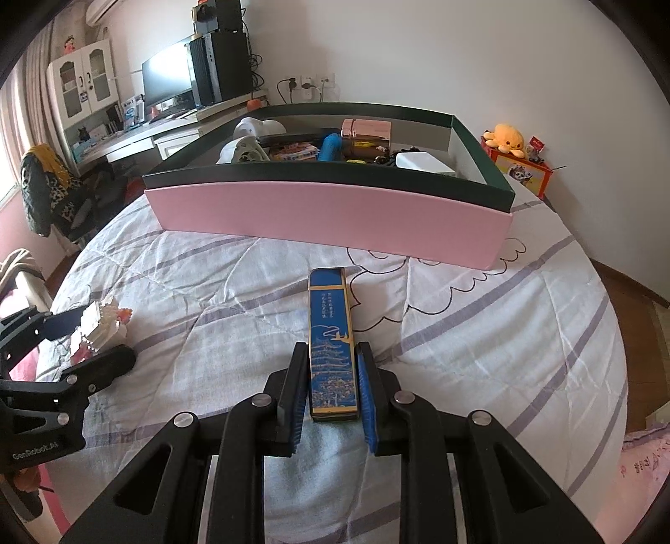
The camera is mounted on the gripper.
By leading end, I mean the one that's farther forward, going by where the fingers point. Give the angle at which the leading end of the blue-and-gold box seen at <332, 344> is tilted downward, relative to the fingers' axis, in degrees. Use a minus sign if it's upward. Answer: -33
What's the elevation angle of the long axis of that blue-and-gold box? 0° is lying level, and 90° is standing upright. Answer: 2°
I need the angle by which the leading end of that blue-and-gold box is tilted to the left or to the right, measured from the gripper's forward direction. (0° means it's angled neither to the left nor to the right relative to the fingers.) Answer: 3° left
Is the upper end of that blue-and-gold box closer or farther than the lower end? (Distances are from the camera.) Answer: farther
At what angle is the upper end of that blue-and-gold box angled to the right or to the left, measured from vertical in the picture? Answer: 3° left
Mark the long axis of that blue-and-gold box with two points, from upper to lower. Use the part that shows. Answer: <328, 268> and <336, 420>
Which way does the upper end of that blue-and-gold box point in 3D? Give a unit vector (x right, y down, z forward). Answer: (-0.05, -0.70, 0.71)
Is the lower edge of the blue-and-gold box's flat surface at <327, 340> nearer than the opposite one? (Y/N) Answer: Y
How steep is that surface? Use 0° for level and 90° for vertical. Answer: 2°
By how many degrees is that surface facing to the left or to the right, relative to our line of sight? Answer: 4° left
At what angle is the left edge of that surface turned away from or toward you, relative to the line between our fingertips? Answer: 3° away
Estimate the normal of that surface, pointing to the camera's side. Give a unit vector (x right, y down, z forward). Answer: (-0.03, -0.72, -0.69)
